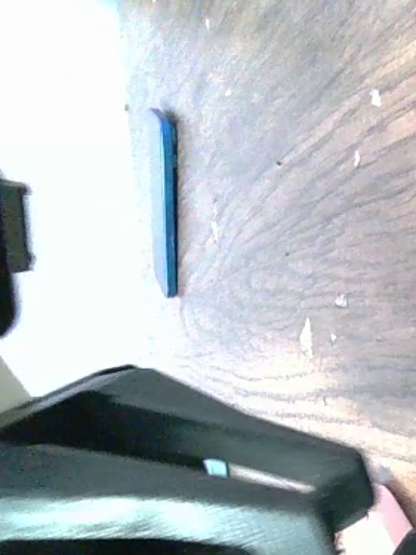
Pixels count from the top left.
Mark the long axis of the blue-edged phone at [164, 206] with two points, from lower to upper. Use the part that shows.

[167, 296] and [160, 110]

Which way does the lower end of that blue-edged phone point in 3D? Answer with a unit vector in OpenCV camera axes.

x=-0.01, y=0.94, z=0.34

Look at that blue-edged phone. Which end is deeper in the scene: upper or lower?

The lower end.

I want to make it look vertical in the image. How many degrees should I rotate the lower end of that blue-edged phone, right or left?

Turn it left by 2°.

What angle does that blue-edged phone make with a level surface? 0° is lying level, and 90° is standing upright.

1°.

